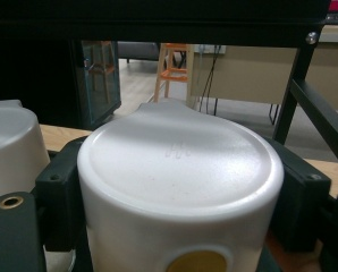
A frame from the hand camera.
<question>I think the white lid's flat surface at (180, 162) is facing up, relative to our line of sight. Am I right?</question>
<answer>Yes.</answer>
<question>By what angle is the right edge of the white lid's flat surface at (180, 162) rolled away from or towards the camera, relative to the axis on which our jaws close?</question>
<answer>2 degrees towards.</answer>
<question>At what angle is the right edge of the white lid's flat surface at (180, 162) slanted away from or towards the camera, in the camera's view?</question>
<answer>5 degrees away.</answer>
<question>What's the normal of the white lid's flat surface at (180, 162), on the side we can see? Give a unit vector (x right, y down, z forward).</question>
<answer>(0.02, -0.86, -0.50)</answer>
